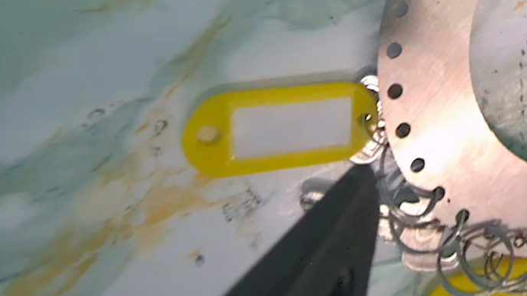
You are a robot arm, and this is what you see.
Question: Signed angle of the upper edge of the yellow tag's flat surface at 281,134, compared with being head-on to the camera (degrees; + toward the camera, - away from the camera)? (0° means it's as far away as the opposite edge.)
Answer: 23

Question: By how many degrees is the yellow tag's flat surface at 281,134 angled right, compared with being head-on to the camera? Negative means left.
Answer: -4

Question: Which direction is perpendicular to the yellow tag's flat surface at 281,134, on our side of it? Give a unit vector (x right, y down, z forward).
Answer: x=-0.09, y=0.40, z=-0.91

